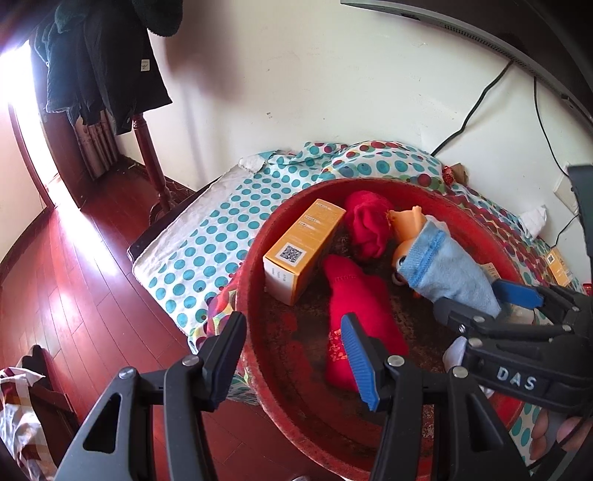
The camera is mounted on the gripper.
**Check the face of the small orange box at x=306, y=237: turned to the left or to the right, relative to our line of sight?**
To the right.

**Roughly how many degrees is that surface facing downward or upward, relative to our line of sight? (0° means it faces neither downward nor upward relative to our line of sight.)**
42° upward.

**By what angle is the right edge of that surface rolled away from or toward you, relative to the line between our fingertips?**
3° away from me.

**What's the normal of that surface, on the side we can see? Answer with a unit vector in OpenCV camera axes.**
[0.08, -0.66, -0.75]

